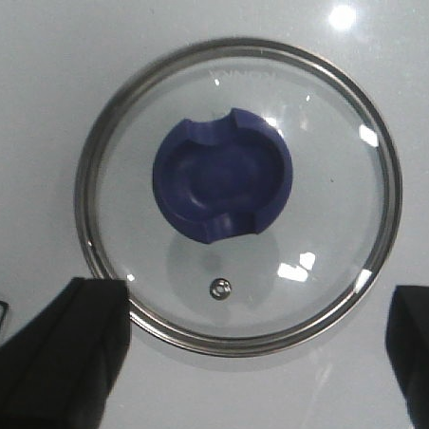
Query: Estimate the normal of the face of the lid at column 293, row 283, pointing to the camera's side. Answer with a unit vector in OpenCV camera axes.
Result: [-0.20, -0.09, -0.98]
